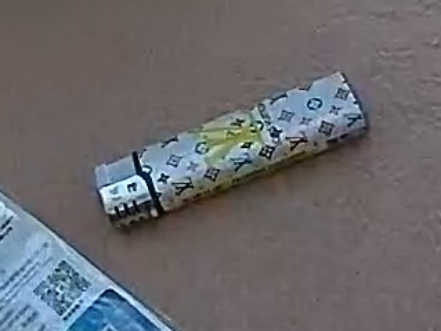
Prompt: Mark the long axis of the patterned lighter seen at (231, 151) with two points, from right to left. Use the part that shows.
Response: (361, 98) and (100, 206)

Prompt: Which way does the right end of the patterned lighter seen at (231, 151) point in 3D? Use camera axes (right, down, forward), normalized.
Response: x=0.92, y=-0.38, z=-0.02

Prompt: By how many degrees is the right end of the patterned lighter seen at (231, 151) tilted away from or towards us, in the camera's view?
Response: 0 degrees

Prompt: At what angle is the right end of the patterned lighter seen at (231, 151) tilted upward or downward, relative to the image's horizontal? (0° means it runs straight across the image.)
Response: up by 22 degrees

